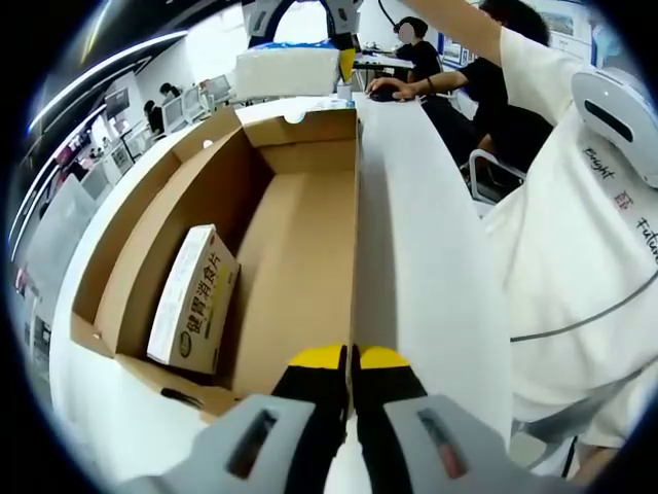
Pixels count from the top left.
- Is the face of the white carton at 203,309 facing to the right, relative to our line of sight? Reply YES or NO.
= YES
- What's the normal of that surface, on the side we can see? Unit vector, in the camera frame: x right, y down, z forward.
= x=1.00, y=0.03, z=-0.09
